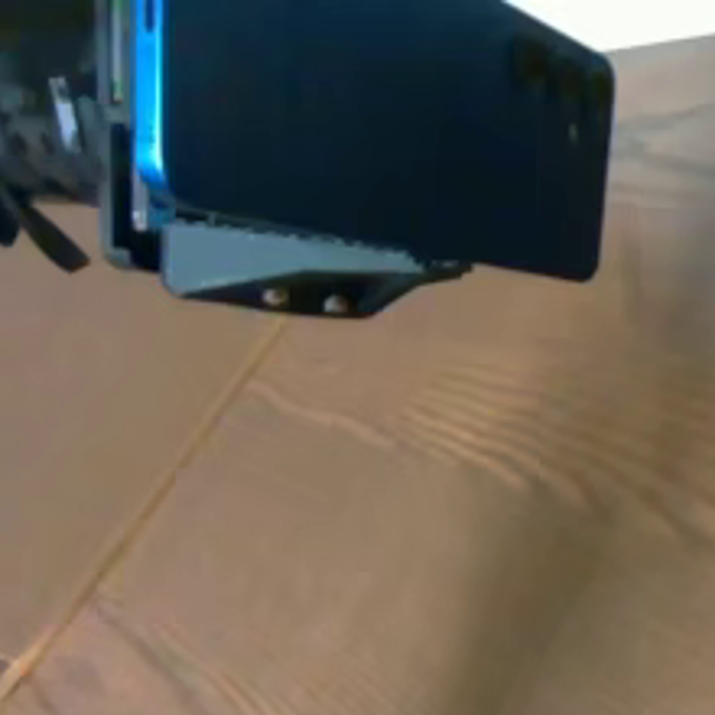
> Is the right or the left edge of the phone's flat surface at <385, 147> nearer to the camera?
the left edge
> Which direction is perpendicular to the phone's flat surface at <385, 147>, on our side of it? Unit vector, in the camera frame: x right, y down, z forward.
[0.68, 0.13, -0.72]
